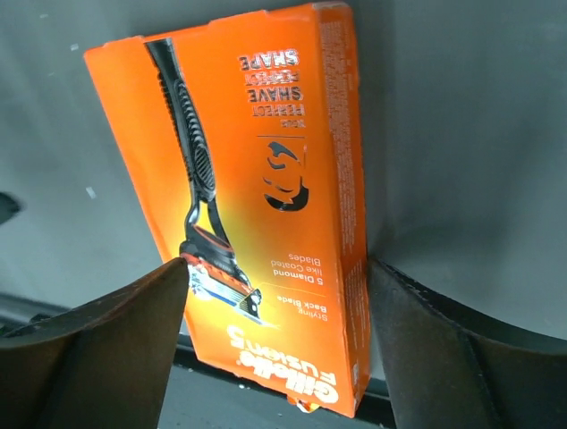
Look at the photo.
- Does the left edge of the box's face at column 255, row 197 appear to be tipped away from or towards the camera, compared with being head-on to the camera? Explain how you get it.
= Normal (right, down, forward): x=-0.48, y=0.46, z=-0.75
Result: away
